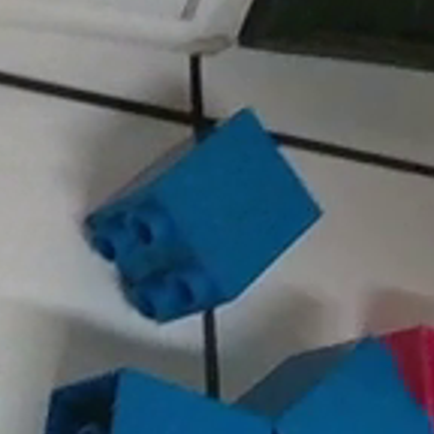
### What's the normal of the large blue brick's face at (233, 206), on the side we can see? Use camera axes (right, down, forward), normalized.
(0.56, -0.26, -0.79)

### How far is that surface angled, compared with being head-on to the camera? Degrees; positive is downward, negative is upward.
-19

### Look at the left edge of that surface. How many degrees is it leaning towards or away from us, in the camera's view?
Towards us by 36 degrees.

